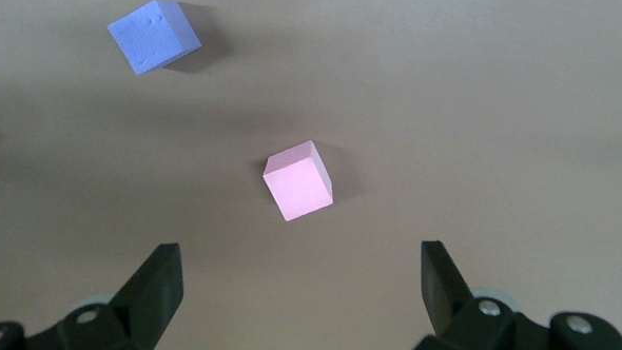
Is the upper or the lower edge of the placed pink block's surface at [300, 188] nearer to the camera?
Upper
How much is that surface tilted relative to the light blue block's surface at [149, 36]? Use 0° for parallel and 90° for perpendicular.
3 degrees
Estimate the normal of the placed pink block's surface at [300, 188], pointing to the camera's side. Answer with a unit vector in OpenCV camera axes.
x=-0.06, y=0.42, z=-0.91
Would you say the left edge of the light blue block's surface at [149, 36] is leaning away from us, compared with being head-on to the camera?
Yep
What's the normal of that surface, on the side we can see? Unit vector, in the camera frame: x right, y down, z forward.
x=-0.09, y=0.37, z=-0.93
